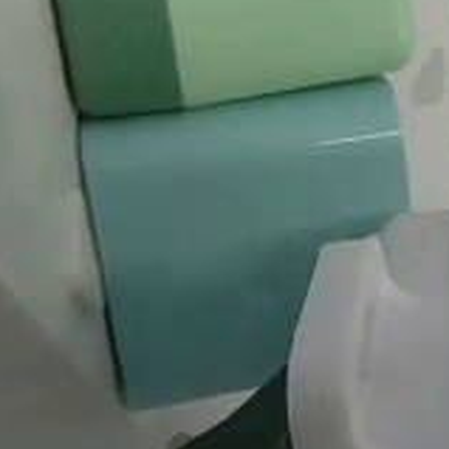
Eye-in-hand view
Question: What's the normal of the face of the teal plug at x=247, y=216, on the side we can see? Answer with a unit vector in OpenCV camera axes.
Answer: (0.03, 0.23, -0.97)

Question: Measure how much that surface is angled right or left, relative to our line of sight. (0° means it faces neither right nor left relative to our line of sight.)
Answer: 3 deg right

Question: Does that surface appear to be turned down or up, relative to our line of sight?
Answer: down

